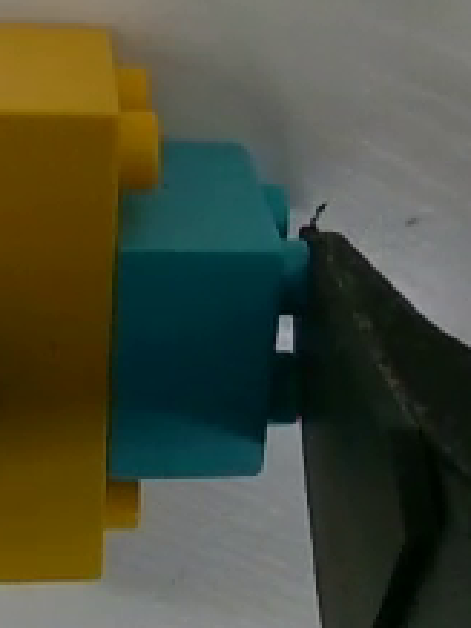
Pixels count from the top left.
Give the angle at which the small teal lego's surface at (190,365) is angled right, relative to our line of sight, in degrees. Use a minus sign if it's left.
7
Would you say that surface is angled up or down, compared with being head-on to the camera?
Down
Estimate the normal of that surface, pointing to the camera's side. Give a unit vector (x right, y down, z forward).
[0.13, 0.49, -0.86]
